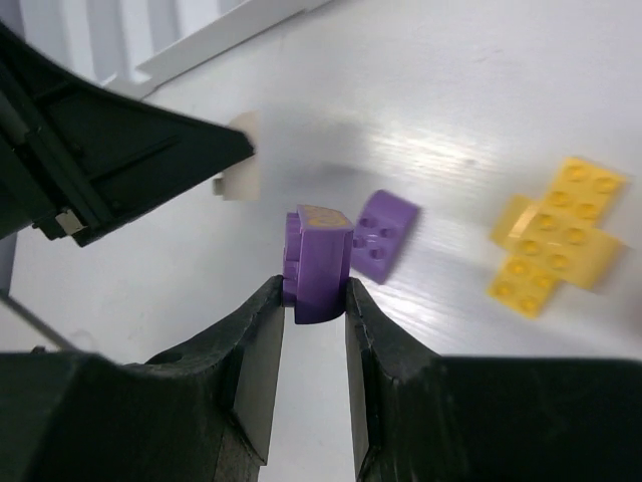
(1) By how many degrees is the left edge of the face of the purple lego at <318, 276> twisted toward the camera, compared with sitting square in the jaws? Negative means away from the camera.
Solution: 6
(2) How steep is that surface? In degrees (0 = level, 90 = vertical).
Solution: 36°
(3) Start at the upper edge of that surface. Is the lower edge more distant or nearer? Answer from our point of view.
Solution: More distant
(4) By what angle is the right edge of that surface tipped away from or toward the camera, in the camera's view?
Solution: Away by 5°
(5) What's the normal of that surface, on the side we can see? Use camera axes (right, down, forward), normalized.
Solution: (0.08, 0.31, -0.95)
